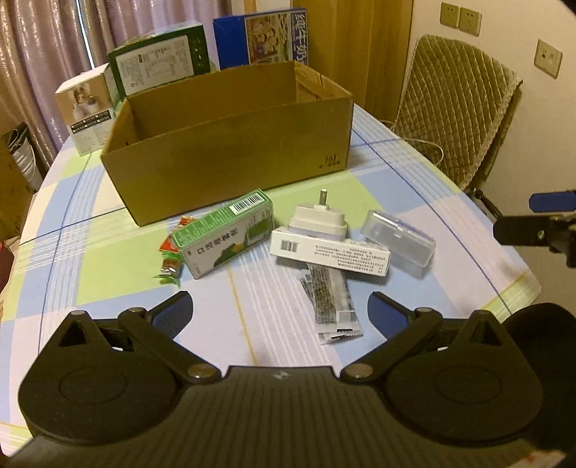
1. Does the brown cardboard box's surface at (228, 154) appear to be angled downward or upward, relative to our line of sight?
Down.
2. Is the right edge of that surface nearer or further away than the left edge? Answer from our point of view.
Further away.
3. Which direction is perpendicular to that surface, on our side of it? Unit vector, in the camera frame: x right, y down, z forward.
[0.35, 0.73, -0.59]
